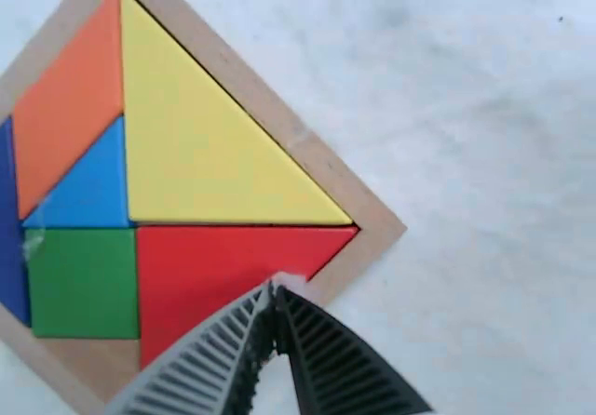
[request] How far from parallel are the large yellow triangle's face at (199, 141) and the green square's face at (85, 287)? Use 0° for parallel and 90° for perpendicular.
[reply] 1°
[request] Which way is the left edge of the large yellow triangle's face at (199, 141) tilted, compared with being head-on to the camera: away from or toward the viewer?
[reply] Away from the viewer
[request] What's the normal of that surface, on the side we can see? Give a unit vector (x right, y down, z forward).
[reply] (-0.09, 0.05, -0.99)
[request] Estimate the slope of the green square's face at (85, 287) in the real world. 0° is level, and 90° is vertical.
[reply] 2°
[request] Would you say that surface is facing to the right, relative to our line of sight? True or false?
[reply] False
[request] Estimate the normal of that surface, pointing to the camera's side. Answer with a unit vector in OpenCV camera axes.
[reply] (-0.08, 0.07, -0.99)
